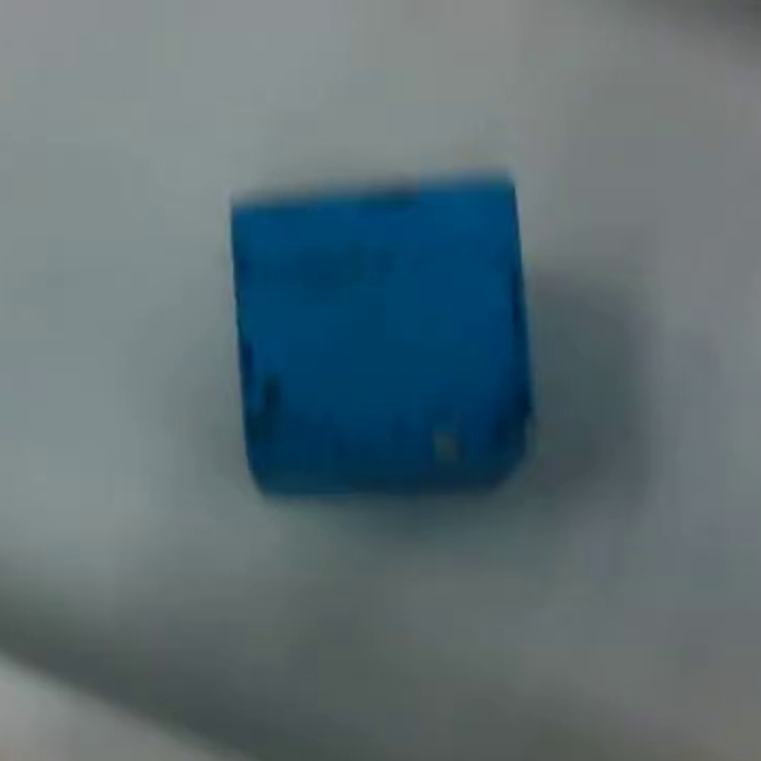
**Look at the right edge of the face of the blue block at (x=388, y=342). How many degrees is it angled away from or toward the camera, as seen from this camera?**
away by 2 degrees

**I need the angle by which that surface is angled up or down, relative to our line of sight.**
up by 15 degrees

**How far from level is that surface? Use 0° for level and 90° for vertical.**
4 degrees

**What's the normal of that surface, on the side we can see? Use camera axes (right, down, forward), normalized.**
[0.03, -0.24, -0.97]

